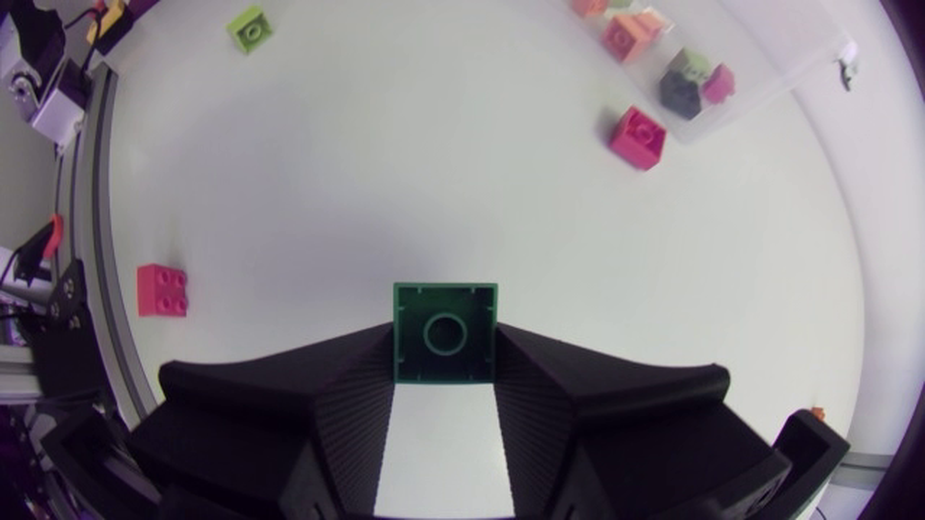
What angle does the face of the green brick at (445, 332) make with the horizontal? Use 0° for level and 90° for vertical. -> 5 degrees
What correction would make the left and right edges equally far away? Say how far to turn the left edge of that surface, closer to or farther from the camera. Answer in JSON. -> {"turn": "farther", "degrees": 2}
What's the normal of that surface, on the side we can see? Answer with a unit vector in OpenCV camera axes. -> x=0.08, y=-0.09, z=-0.99
